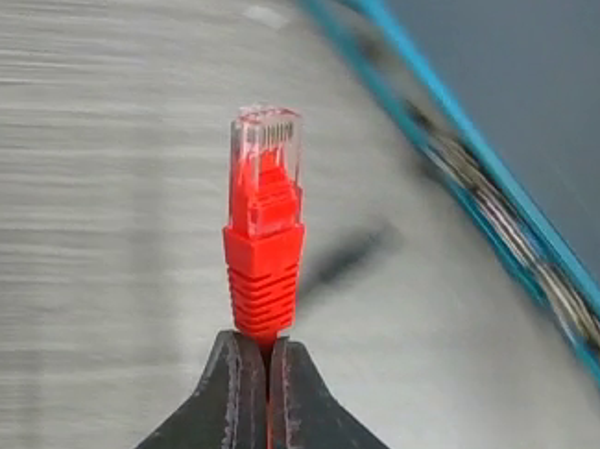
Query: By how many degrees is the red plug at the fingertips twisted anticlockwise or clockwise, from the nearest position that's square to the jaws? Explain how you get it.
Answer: Ends: upper (264, 108); lower (262, 351)
Axis, lower to upper (right, down, forward): [0.03, -0.95, -0.31]
Fingers: [-0.02, -0.73, 0.68]
Result: 1° clockwise.
